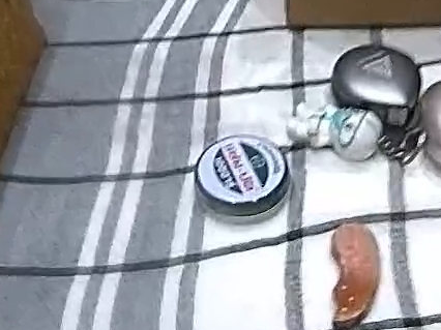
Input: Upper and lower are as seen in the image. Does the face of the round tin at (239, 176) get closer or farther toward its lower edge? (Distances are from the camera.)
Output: Closer
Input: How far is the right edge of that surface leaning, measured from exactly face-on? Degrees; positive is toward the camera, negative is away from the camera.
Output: 5
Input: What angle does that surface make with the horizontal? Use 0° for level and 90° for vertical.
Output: 1°
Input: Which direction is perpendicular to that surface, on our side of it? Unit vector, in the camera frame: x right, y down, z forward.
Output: [-0.09, -0.61, -0.79]
